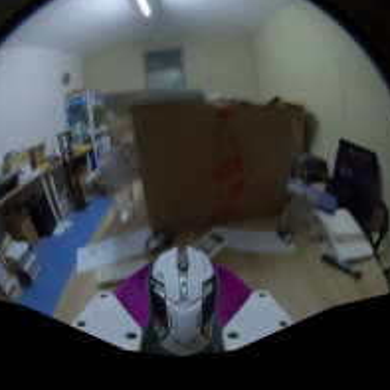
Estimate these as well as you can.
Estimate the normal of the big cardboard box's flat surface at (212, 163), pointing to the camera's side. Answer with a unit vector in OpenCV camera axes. [0.21, 0.42, -0.89]
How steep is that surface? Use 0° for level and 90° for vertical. 90 degrees
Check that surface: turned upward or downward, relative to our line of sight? down
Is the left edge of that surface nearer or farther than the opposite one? nearer
